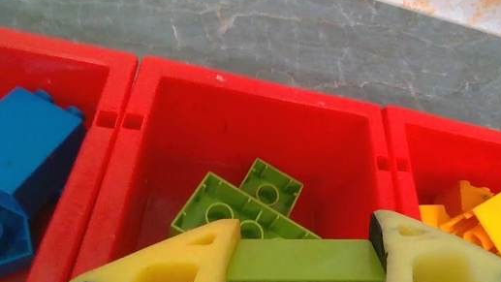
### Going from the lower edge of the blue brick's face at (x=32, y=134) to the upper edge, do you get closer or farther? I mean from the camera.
farther

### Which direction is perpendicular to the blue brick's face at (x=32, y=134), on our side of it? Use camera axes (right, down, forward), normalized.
(0.25, -0.43, -0.87)

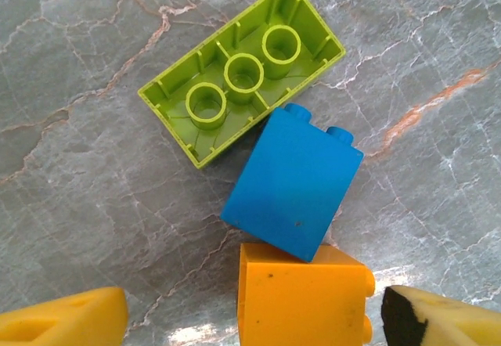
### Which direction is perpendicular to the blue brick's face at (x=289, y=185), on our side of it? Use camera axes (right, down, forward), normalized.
(0.11, -0.04, -0.99)

